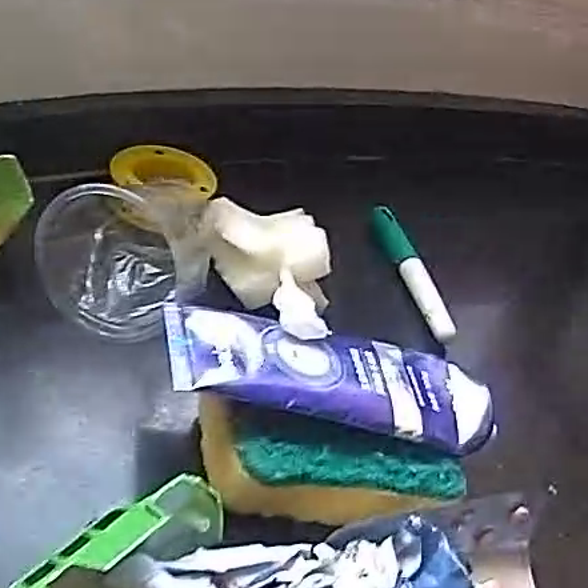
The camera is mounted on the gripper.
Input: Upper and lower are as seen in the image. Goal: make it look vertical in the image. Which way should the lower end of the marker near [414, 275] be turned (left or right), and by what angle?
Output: turn it 30 degrees left
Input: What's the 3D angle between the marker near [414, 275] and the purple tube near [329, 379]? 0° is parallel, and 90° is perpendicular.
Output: 81 degrees
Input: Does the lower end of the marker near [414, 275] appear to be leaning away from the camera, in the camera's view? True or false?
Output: false
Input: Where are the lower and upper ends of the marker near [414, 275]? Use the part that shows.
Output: [451, 342] and [374, 209]
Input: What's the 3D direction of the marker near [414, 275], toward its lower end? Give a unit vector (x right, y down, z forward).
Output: x=0.29, y=0.66, z=-0.69
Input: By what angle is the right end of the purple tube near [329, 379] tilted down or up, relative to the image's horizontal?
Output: 13 degrees down
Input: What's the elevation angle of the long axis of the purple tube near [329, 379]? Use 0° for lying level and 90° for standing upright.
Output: 6 degrees
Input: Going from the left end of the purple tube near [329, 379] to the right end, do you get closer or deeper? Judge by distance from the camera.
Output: deeper
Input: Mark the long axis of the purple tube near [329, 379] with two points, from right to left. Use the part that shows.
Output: [495, 421] and [159, 342]
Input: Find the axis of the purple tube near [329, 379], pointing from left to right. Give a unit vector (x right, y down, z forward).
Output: x=0.91, y=0.20, z=0.36
